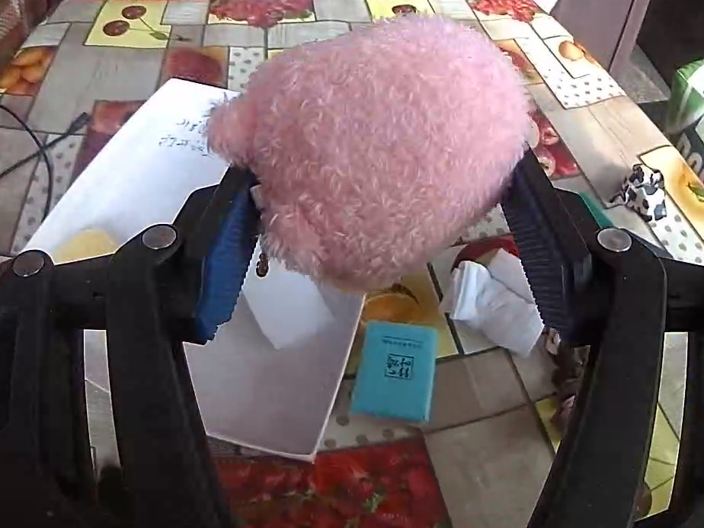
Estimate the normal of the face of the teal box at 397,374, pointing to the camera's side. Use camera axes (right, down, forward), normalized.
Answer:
[0.04, -0.51, -0.86]
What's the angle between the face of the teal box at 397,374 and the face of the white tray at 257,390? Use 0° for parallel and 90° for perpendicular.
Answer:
1°
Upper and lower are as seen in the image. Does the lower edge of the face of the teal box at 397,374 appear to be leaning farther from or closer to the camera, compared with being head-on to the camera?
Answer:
closer to the camera
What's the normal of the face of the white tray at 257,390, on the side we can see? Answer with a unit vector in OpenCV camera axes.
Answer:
[0.03, -0.49, -0.87]
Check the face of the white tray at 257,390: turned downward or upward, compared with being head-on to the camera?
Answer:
upward
